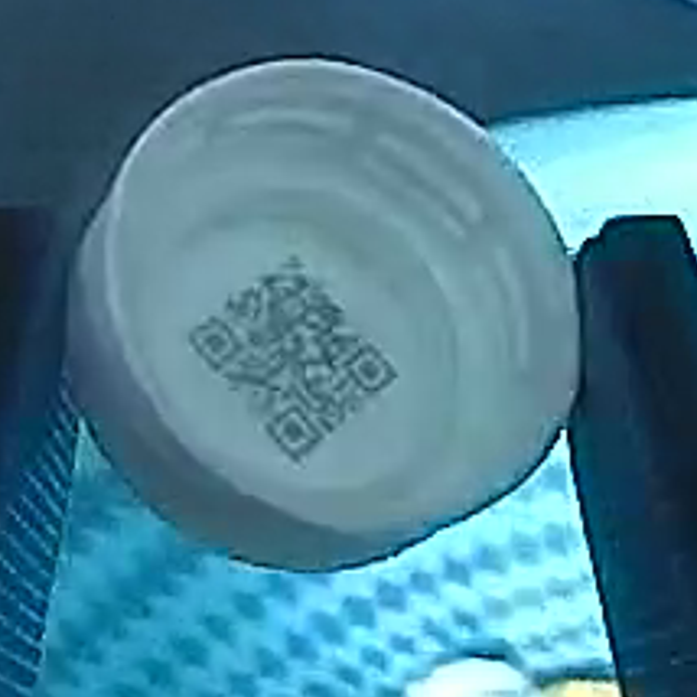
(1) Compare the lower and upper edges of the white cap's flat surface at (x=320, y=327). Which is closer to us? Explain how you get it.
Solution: Normal (right, down, forward): [0.04, -0.26, -0.96]
Result: the lower edge
